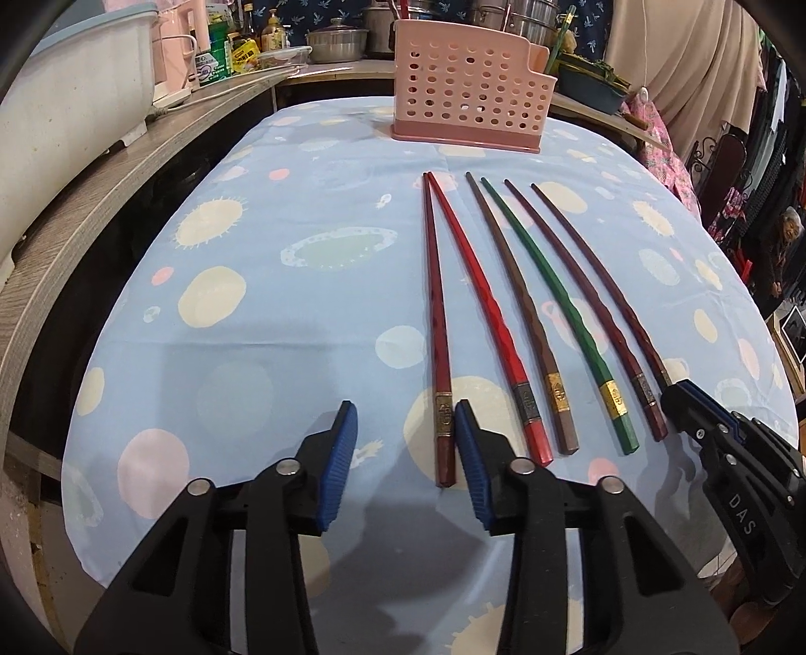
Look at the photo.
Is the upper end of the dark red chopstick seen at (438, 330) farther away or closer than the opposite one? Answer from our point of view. farther away
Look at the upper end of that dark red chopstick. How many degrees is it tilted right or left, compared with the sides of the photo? left by 4 deg
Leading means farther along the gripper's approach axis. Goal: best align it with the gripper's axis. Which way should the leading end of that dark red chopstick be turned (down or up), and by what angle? turn it down by 40 deg
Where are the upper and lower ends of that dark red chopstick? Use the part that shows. (424, 173) and (446, 487)
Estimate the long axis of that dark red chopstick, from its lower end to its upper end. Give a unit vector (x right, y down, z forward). x=0.01, y=-0.82, z=0.57
